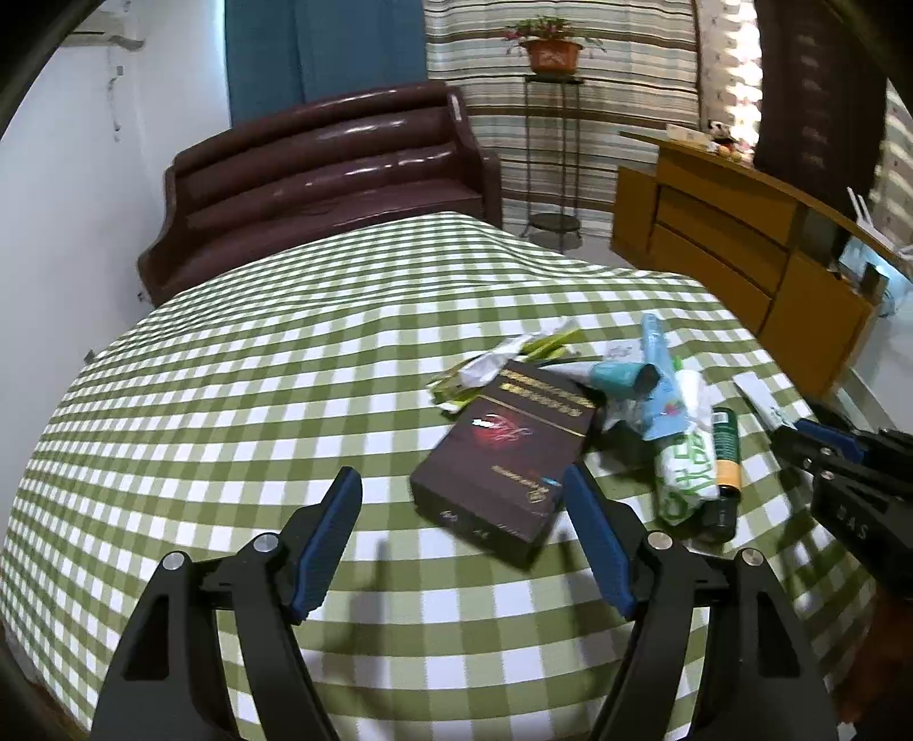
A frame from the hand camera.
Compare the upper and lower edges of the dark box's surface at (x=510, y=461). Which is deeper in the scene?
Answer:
Upper.
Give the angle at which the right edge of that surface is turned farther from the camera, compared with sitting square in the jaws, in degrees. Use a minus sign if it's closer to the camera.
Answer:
-5
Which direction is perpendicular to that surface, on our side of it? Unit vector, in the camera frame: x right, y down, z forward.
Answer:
(-0.08, -0.75, -0.66)
